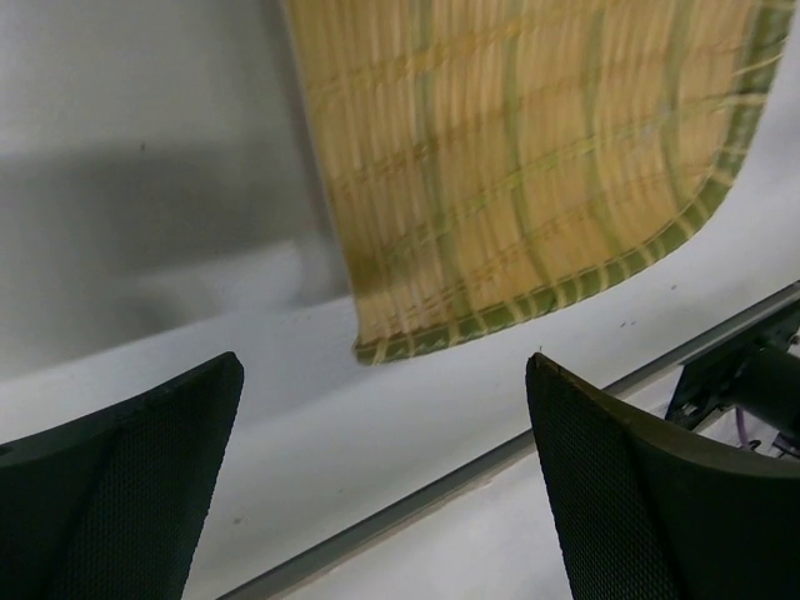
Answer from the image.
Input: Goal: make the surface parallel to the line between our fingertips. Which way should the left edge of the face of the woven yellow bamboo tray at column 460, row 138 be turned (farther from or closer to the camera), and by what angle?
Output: Turn it 38 degrees farther from the camera.
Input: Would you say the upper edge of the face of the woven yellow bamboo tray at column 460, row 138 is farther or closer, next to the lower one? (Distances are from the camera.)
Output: Closer.
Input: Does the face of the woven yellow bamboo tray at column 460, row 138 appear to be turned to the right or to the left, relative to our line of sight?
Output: To the right.
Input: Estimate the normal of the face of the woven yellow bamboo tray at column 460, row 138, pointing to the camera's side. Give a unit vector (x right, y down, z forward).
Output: x=0.61, y=0.34, z=-0.71
